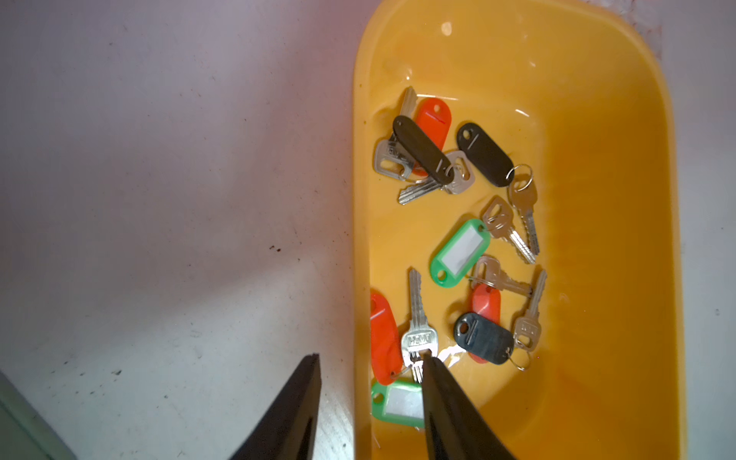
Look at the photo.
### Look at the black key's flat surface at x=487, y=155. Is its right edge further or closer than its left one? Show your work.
Normal (right, down, forward): x=0.17, y=0.04, z=-0.99
Result: Further

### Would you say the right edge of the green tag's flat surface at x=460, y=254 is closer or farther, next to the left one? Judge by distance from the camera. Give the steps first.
Normal (right, down, forward): x=0.19, y=0.01, z=-0.98
Result: Farther

